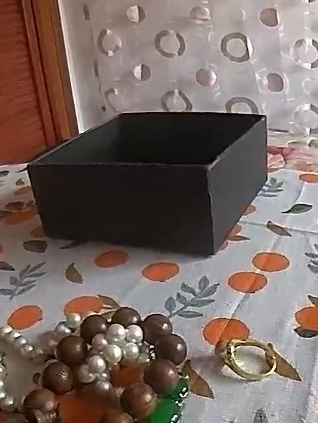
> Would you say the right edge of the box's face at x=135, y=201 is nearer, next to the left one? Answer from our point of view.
yes
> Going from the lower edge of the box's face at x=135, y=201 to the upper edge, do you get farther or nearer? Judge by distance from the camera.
nearer
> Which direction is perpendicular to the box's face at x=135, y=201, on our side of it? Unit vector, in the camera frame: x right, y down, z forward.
[-0.43, 0.44, -0.79]
